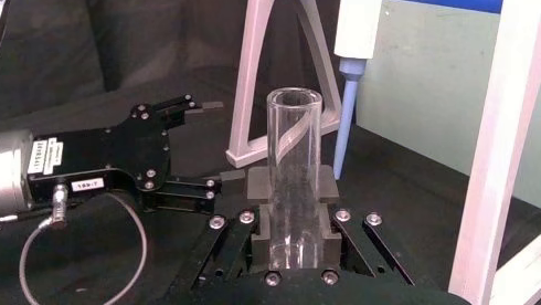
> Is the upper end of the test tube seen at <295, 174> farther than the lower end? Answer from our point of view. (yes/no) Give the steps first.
Ends: upper <297, 87>; lower <293, 270>
Axis, lower to upper (right, down, forward): x=0.02, y=-0.94, z=-0.35
Result: no
